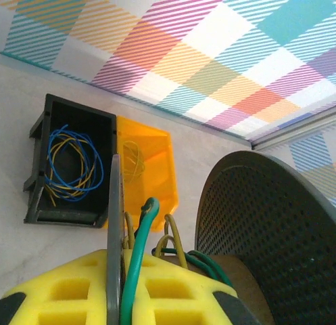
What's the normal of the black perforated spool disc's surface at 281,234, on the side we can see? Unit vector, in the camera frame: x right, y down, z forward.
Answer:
x=-0.95, y=-0.01, z=-0.30
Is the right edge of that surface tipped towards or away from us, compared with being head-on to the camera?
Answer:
towards
